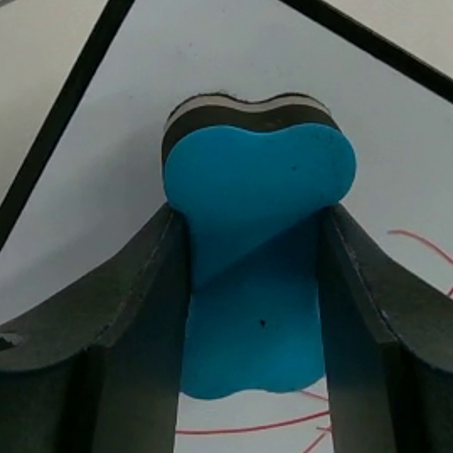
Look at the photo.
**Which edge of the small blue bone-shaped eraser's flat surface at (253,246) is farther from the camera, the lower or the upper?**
The lower edge

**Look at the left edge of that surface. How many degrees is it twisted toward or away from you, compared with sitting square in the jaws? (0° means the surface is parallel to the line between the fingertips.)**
7° toward me

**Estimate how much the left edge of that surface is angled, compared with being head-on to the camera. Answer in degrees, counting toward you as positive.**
7

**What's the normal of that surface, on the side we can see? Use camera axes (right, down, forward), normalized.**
(0.07, 0.49, -0.87)

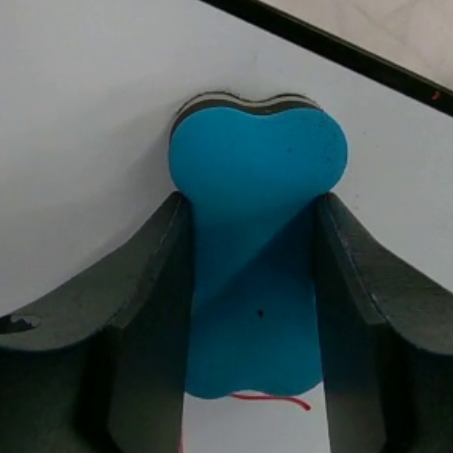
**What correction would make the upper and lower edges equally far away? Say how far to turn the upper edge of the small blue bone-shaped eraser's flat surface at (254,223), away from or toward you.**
Turn it 20° away from me

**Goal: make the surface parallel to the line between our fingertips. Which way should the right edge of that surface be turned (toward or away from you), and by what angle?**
Turn it 6° toward me

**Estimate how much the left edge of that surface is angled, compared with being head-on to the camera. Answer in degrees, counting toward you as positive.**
5

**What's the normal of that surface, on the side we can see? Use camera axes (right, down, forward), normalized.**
(0.05, 0.35, -0.94)

